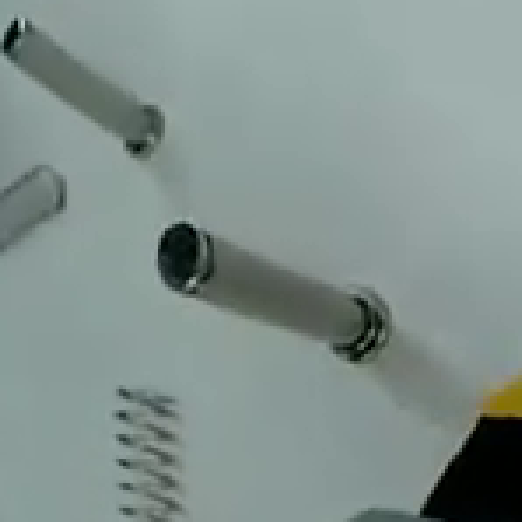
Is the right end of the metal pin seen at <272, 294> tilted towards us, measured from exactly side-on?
No.
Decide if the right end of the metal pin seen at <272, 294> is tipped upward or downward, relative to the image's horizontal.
Downward.
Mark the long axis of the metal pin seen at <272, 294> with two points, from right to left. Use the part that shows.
<390, 335> and <157, 245>
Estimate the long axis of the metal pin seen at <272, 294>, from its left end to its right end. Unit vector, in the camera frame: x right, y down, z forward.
[0.63, 0.25, 0.74]
